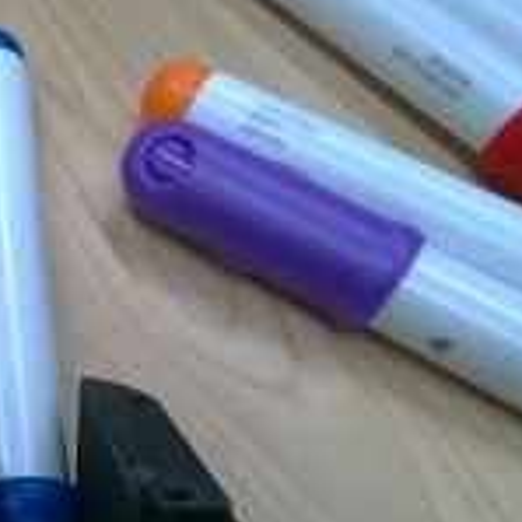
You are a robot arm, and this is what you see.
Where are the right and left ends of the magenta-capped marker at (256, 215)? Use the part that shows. (393, 290) and (129, 146)
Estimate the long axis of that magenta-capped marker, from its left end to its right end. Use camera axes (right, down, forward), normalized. (0.85, 0.52, -0.01)
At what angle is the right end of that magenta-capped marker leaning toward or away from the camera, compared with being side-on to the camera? 2 degrees toward
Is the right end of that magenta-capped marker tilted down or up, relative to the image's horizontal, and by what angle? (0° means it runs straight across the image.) 29 degrees down
